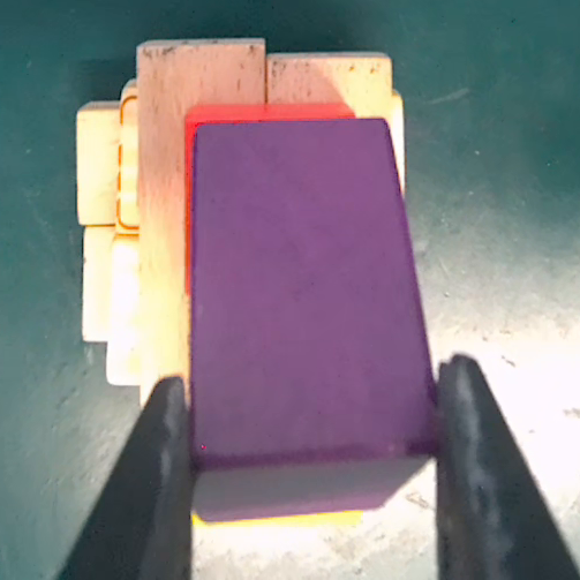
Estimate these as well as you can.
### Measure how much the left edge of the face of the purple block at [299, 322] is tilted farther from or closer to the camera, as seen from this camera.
4 deg closer

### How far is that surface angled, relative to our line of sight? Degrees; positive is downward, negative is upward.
-16

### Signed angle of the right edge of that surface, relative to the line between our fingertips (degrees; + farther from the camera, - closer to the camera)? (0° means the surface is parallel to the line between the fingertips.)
3

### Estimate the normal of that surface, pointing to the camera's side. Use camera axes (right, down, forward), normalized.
[0.05, -0.31, -0.95]

